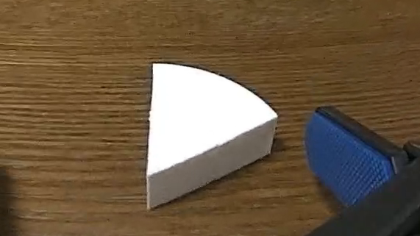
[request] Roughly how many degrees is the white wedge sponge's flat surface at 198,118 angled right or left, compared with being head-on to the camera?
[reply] 3 degrees right
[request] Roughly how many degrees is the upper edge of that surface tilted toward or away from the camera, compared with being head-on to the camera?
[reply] 39 degrees away
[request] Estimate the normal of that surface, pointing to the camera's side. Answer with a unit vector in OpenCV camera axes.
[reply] [0.06, -0.62, -0.78]
